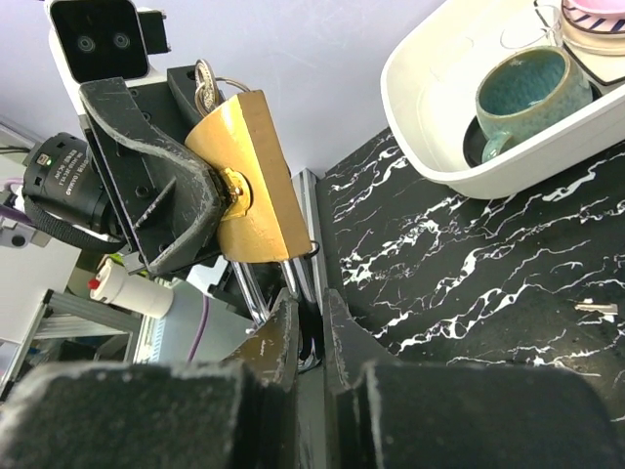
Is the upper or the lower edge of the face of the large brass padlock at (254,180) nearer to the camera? upper
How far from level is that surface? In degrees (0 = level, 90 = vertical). 47°
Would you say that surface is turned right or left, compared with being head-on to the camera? left
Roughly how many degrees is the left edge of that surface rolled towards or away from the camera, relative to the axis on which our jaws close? away by 50°
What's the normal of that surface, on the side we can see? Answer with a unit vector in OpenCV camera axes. [-0.77, 0.33, -0.55]
